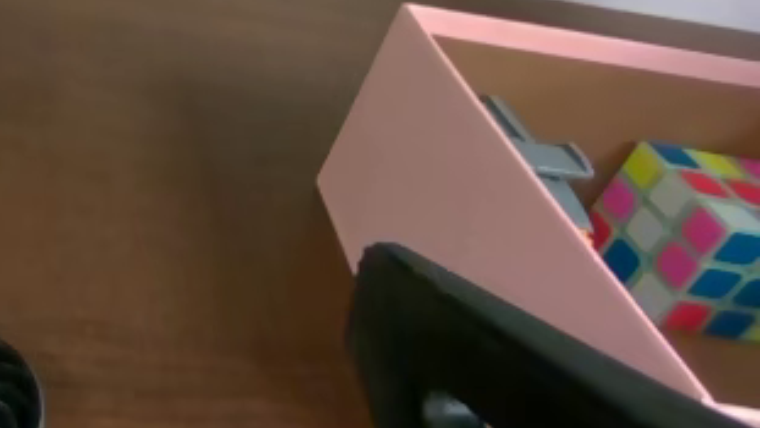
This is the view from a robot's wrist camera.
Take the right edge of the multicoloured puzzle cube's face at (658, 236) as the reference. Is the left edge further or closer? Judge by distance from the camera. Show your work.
Normal (right, down, forward): (-0.89, -0.05, -0.46)
Result: further
